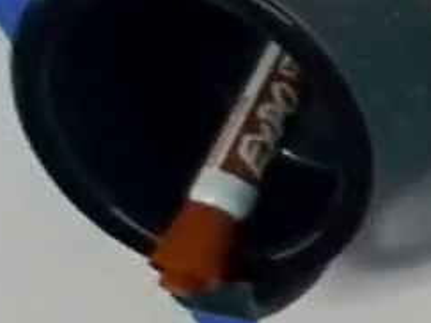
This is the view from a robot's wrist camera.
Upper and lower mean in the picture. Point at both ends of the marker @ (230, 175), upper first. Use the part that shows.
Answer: (289, 52) and (171, 301)
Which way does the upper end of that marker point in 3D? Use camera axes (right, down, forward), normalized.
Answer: [0.39, -0.87, 0.29]
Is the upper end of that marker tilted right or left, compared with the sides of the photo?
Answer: Right
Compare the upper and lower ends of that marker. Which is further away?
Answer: Upper
